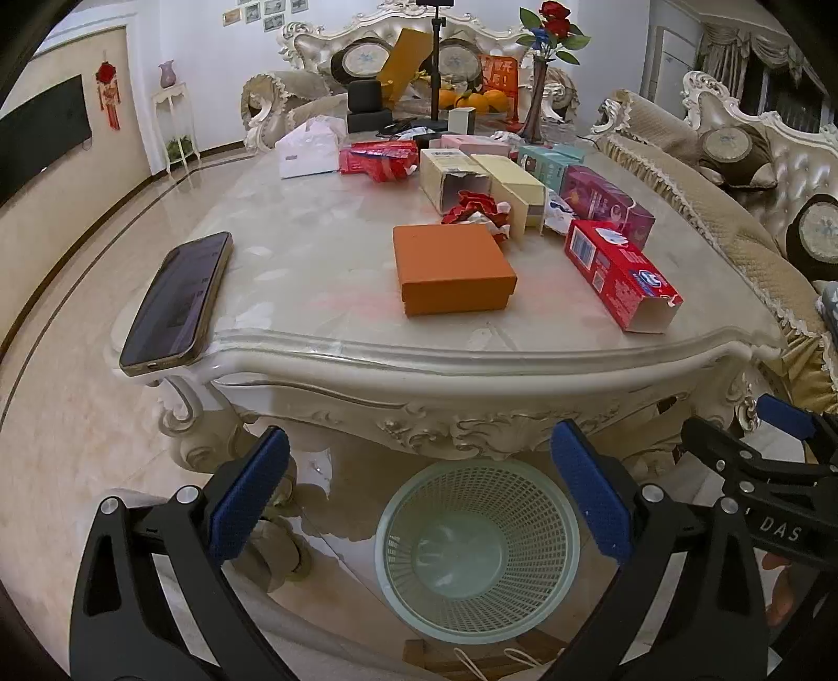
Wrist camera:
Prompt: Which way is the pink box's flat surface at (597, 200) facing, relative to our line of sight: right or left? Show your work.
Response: Normal (right, down, forward): x=-0.99, y=0.07, z=-0.10
Result: Left

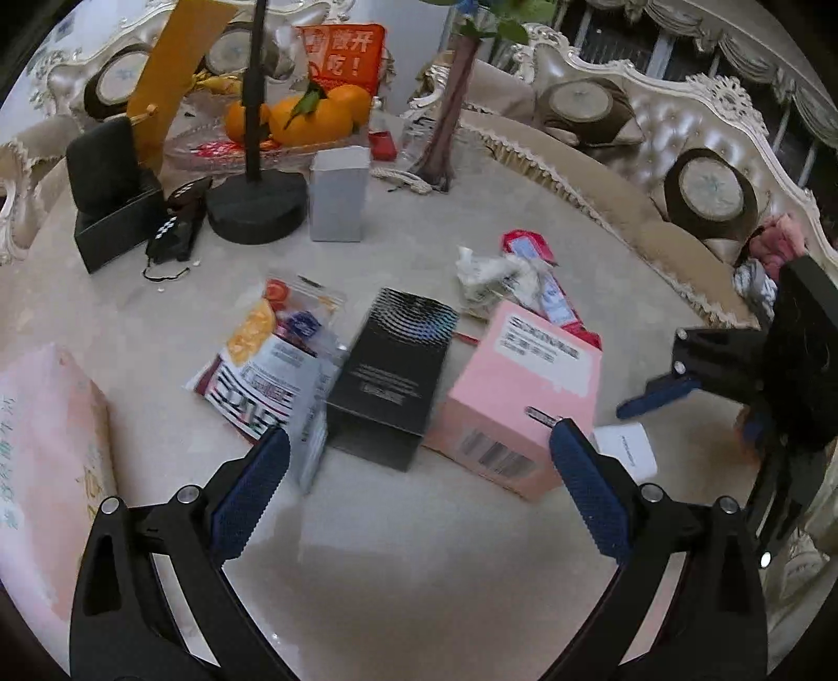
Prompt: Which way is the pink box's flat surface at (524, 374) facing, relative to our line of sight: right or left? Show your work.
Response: Normal (right, down, forward): x=0.20, y=-0.66, z=-0.72
Result: Right

